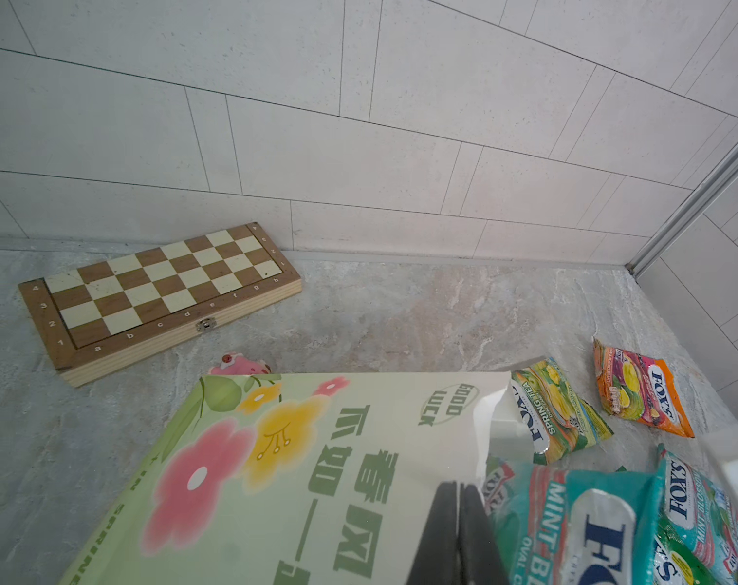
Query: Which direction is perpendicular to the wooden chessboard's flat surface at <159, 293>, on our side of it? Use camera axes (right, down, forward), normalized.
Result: [0.13, -0.65, -0.75]
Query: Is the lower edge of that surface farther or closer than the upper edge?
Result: Closer
